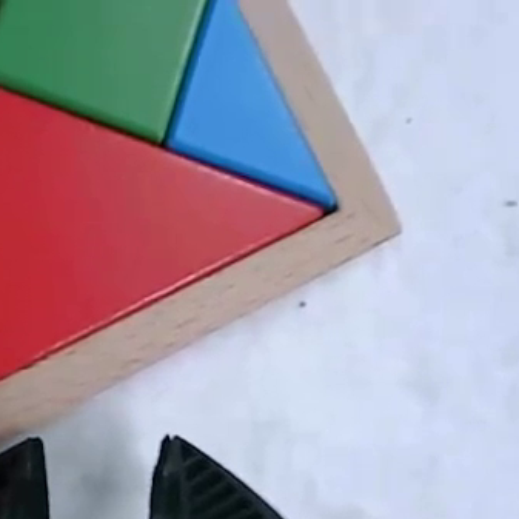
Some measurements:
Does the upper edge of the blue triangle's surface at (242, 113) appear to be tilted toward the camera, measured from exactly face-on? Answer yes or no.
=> No
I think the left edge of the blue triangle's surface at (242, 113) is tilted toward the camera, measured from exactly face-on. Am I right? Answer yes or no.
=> Yes
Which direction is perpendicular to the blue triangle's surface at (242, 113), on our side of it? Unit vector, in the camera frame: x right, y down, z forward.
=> (0.37, -0.17, -0.91)
